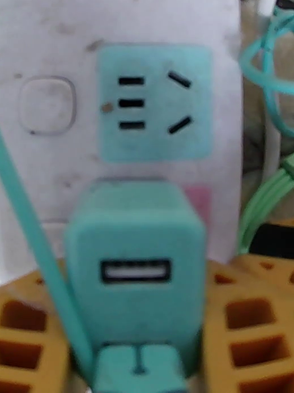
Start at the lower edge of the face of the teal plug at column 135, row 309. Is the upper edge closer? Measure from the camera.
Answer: yes
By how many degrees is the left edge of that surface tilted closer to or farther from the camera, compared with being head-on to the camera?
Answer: closer to the camera by 6 deg
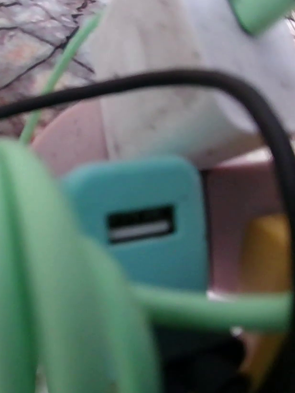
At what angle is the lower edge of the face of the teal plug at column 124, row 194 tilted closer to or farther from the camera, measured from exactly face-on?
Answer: farther from the camera by 5 deg
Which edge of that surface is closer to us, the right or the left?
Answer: the left edge
